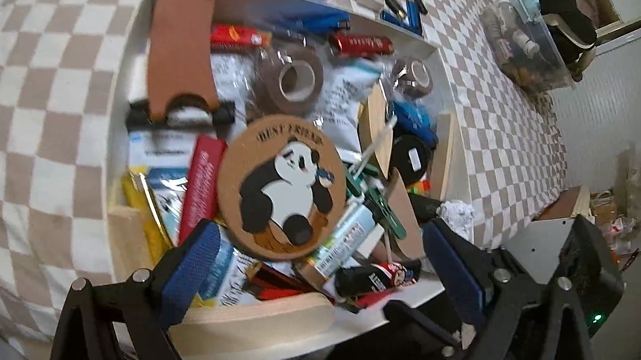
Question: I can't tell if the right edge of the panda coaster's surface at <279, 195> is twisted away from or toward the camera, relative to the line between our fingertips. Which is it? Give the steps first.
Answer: Normal (right, down, forward): (0.58, 0.00, -0.81)
Line between the fingertips: (1.00, 0.00, 0.02)
Result: Away

